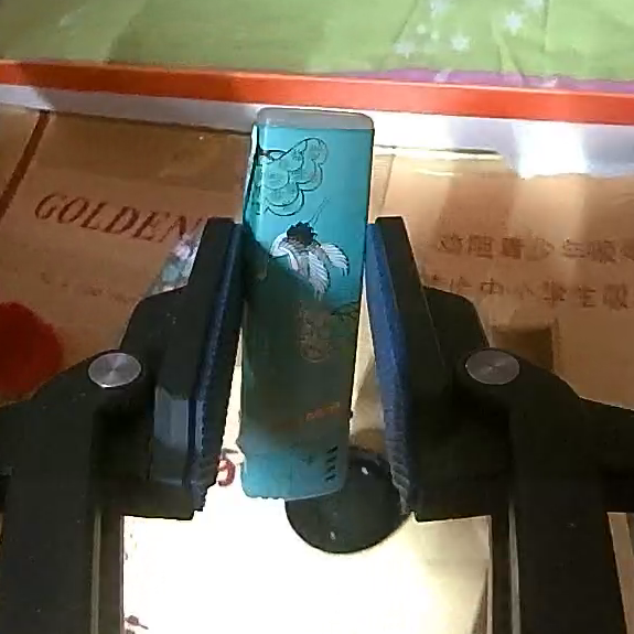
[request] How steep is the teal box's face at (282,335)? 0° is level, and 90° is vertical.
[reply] 31°.
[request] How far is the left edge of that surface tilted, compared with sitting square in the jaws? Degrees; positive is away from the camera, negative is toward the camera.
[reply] -6
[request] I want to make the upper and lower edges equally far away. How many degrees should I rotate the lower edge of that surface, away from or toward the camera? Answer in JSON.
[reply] {"turn": "toward", "degrees": 5}
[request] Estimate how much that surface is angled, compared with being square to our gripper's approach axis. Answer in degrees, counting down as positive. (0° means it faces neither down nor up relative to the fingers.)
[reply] -33
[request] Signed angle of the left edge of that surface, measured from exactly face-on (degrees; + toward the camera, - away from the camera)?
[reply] 4
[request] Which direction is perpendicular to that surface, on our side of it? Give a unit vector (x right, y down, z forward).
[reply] (0.11, 0.06, -0.99)
